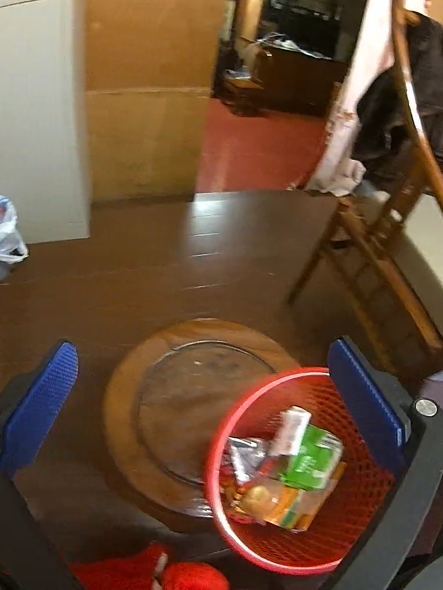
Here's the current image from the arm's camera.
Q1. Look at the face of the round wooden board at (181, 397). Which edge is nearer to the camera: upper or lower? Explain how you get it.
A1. Normal (right, down, forward): (0.24, -0.55, -0.80)
Result: lower

